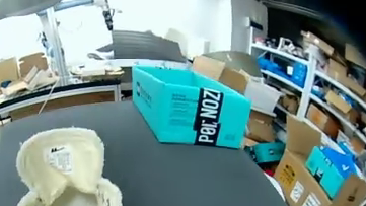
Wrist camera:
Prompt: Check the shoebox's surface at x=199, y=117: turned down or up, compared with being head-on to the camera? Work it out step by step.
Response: Normal (right, down, forward): [0.35, 0.30, -0.89]
Result: down

